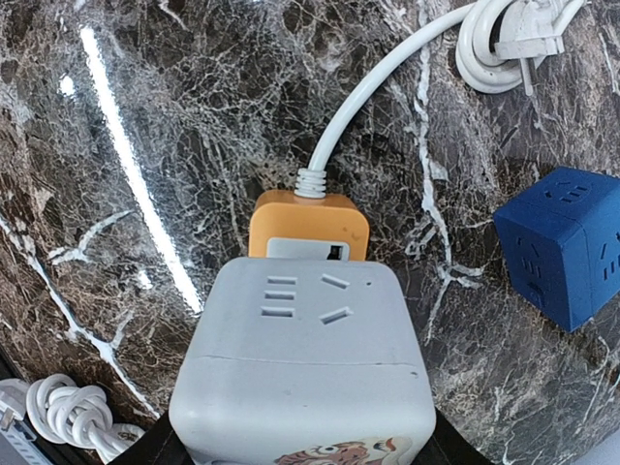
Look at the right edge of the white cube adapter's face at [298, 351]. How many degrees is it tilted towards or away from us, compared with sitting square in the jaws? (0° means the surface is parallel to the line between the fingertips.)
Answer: 2° away.
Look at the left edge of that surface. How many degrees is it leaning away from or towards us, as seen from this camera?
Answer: 1° towards.
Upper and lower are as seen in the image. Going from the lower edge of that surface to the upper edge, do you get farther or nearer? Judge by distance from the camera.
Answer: Farther.
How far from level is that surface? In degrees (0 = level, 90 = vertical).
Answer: 78°.
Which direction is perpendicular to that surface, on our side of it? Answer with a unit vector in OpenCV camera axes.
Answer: (0.03, -0.88, -0.48)
